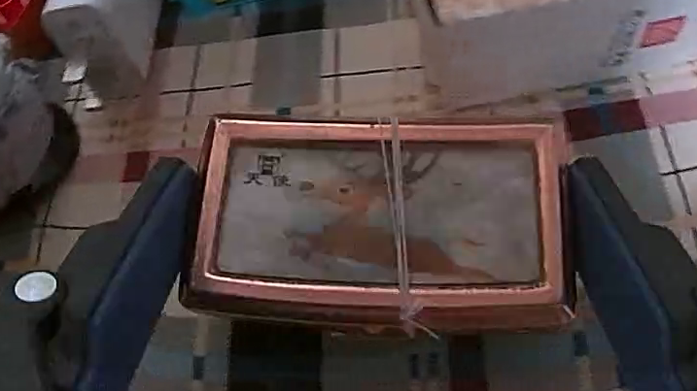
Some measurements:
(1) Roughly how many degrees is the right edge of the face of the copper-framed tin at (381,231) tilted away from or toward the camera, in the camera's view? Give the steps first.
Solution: Normal (right, down, forward): (-0.13, -0.32, -0.94)
Result: 5 degrees toward the camera.
